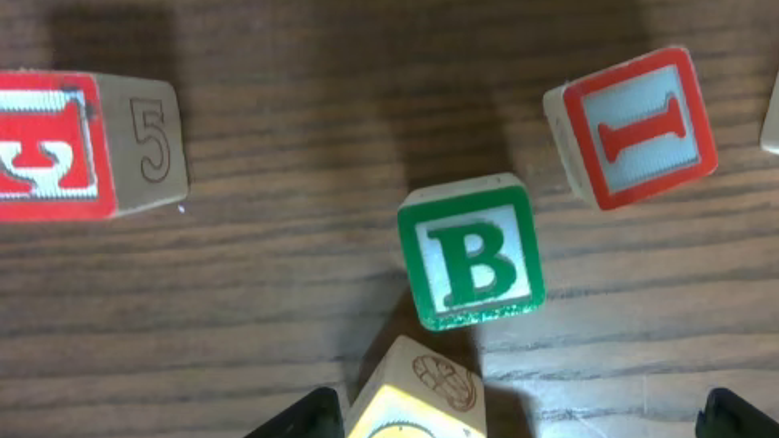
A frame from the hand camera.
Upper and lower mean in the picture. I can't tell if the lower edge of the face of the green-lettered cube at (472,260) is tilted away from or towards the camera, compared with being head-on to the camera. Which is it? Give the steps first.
Normal (right, down, forward): x=-0.16, y=0.19, z=-0.97
Result: away from the camera
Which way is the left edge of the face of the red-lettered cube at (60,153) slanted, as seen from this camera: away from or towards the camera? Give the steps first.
Normal (right, down, forward): x=-0.11, y=0.19, z=-0.97
Result: away from the camera
